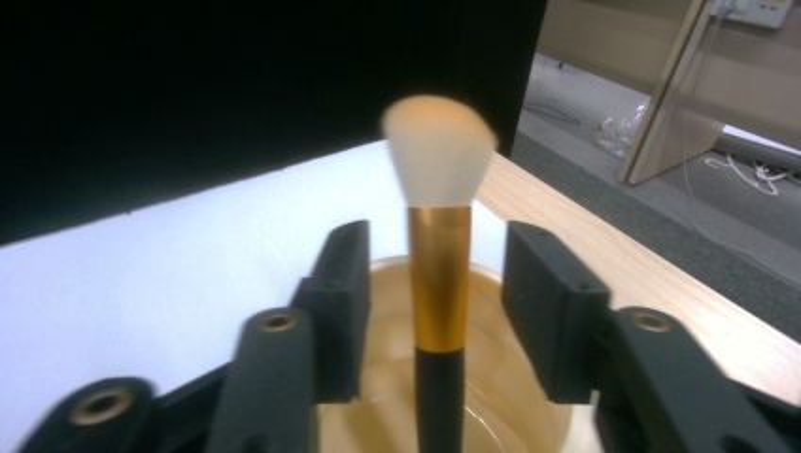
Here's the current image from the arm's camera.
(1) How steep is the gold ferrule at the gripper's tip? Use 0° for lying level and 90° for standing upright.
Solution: 58 degrees
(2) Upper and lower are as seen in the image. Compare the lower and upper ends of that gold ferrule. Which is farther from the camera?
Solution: the lower end
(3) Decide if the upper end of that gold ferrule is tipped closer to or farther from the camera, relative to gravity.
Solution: farther from the camera
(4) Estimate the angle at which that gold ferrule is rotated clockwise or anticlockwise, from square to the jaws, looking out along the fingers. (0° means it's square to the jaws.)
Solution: 0 degrees
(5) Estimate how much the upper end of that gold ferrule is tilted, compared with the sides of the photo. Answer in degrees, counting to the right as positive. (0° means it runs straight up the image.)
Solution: 1
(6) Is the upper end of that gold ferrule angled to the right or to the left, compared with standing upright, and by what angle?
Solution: to the left by 7 degrees
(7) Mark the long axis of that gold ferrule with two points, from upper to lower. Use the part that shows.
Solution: column 443, row 205 and column 440, row 352
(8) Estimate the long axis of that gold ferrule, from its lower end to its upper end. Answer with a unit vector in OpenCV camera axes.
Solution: x=0.01, y=-0.99, z=-0.13
